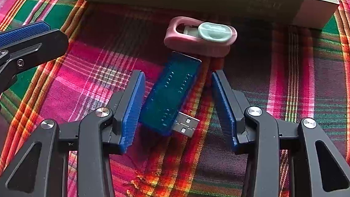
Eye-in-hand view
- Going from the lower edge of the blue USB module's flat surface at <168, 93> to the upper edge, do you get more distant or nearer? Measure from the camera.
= More distant.
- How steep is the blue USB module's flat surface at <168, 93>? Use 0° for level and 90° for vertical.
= 4 degrees.
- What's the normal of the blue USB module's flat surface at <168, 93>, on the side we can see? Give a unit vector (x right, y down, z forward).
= (-0.07, -0.21, -0.98)
